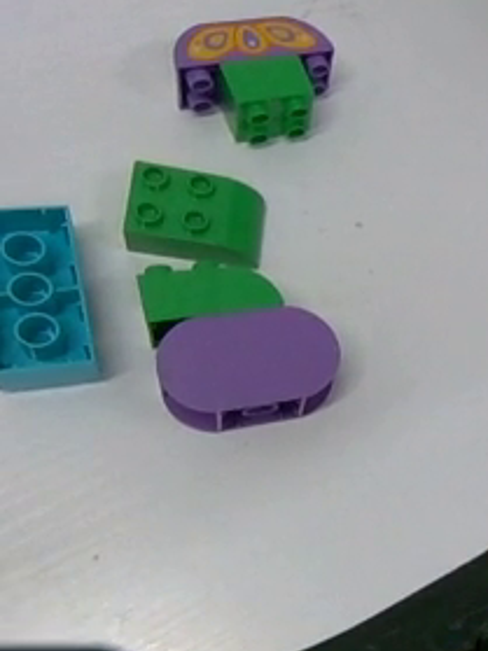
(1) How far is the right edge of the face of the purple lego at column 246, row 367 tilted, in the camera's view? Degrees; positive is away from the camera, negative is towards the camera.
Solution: 1
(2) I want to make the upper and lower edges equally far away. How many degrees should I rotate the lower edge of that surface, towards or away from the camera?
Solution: turn it away from the camera by 17 degrees
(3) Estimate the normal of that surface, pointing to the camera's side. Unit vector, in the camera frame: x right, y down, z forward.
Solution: [0.03, -0.33, -0.94]
